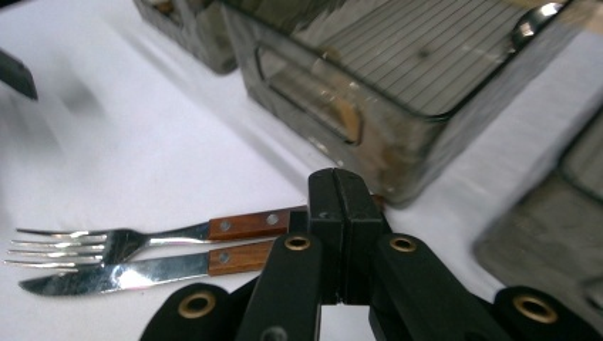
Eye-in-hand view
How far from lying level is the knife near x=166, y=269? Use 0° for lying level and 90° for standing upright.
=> 3 degrees
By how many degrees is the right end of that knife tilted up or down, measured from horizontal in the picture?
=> 9 degrees up
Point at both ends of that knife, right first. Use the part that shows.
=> x=273, y=252 and x=19, y=293
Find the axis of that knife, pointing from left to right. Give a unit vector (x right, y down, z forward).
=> [0.98, -0.18, -0.06]
